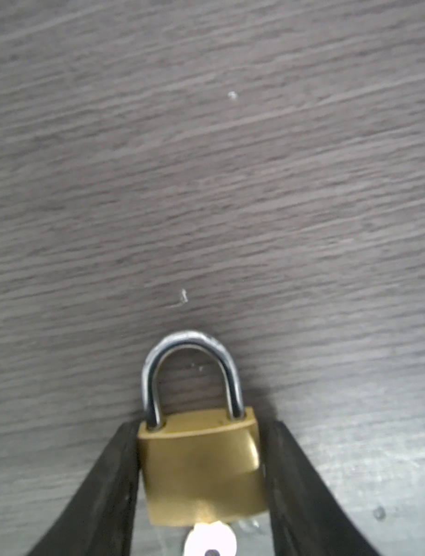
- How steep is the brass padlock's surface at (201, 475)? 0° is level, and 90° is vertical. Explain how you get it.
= Normal (right, down, forward): x=-0.02, y=0.07, z=-1.00
Up: x=-0.01, y=0.14, z=-0.99
Result: 4°
